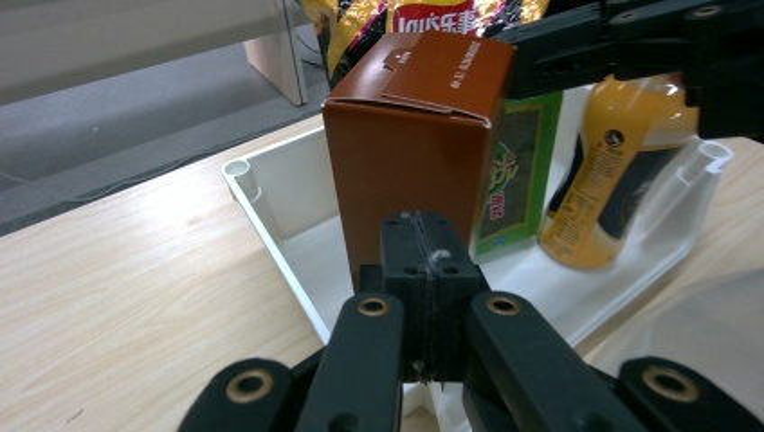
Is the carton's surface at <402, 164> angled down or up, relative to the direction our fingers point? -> Down
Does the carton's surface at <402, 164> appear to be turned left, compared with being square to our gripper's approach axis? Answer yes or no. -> Yes
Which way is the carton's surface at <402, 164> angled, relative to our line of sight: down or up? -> Down
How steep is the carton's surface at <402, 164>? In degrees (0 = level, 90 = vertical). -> 89°
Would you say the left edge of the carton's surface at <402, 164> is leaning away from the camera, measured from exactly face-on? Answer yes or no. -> Yes
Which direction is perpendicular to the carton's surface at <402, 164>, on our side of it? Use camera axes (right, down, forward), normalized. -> [-0.31, 0.70, -0.65]
